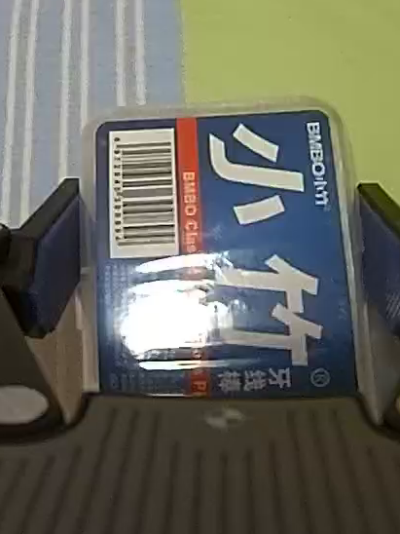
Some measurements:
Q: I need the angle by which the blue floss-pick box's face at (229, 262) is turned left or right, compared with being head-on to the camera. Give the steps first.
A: Normal (right, down, forward): x=-0.07, y=-0.12, z=-0.99
Result: left by 2°
